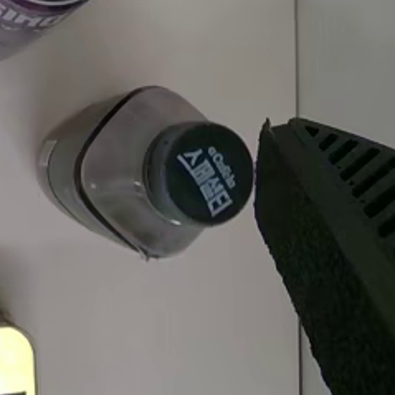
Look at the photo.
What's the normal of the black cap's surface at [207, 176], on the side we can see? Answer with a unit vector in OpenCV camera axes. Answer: [0.42, 0.08, -0.90]
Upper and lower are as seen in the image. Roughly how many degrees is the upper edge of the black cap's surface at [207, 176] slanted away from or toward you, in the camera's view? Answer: toward by 3 deg
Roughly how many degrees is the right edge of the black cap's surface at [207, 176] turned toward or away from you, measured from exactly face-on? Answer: away by 26 deg
